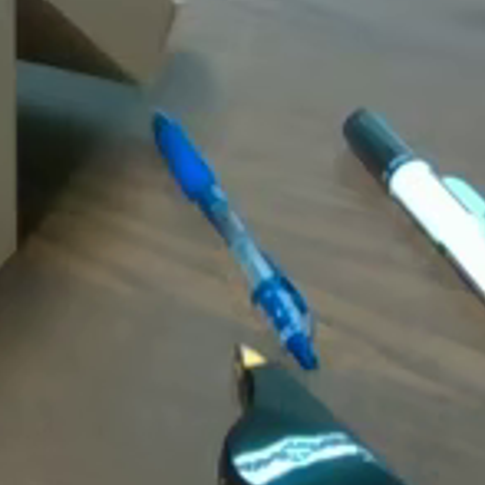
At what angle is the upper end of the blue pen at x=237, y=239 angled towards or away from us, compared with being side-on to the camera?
Away by 45°
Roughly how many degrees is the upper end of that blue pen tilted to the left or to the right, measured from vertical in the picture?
Left by 34°
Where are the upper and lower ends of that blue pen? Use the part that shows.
x=154, y=115 and x=321, y=364
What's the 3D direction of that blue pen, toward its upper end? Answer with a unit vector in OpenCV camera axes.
(-0.40, -0.60, 0.69)
